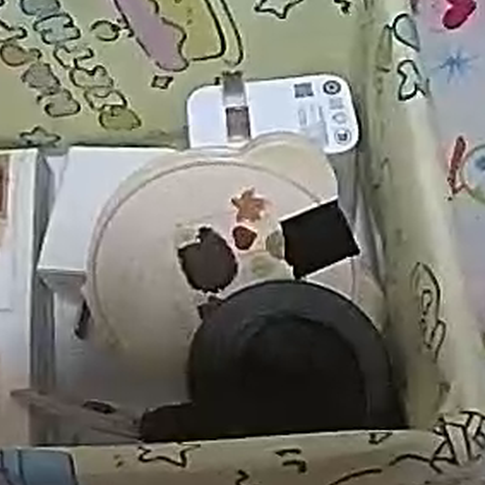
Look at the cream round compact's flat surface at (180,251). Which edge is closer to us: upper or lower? The upper edge
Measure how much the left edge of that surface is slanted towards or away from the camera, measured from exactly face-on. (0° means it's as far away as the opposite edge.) Away from the camera by 6°
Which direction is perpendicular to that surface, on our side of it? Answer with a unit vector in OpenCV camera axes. (-0.03, 0.48, -0.88)
